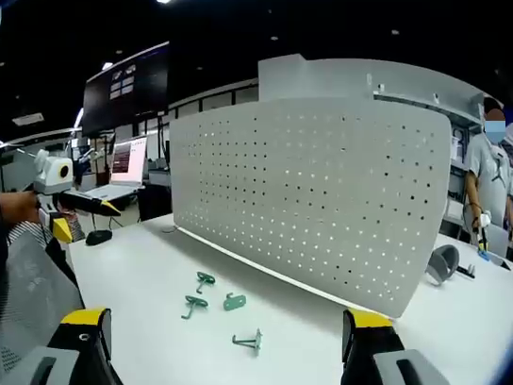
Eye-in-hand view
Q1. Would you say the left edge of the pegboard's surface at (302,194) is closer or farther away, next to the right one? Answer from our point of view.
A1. Farther away.

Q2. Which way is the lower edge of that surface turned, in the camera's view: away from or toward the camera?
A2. Away from the camera.

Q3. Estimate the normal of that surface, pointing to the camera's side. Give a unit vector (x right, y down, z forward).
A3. x=-0.58, y=0.14, z=-0.80

